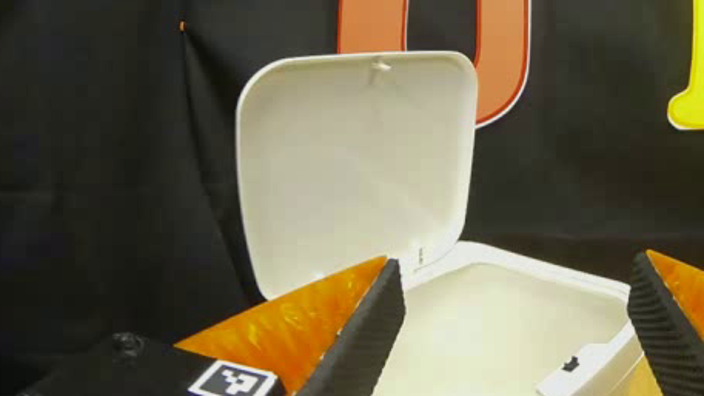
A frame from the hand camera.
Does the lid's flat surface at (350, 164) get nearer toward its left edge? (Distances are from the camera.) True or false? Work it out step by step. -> Normal (right, down, forward): (0.61, 0.37, -0.70)
Result: true
